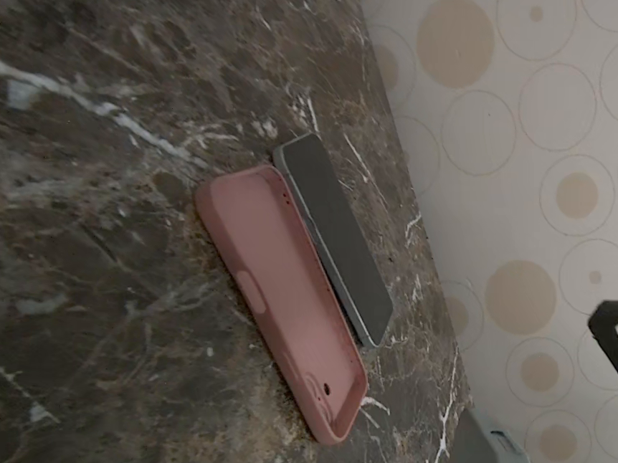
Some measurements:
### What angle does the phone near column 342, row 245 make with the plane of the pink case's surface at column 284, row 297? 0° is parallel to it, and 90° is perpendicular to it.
4°

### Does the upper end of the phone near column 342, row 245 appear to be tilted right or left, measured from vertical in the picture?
Left

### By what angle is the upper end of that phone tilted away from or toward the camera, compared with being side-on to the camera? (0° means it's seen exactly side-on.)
8° toward

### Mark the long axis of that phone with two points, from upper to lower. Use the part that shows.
column 296, row 138 and column 383, row 342

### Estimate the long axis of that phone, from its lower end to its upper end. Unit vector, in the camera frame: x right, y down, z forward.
(-0.39, -0.92, -0.10)

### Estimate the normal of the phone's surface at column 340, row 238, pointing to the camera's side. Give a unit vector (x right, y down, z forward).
(0.83, -0.31, -0.46)

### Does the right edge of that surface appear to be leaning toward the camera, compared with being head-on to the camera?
No

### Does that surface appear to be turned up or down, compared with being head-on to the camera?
Up

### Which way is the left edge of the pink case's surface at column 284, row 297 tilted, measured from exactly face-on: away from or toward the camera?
Toward

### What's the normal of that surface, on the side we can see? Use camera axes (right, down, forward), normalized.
(0.86, -0.25, -0.44)

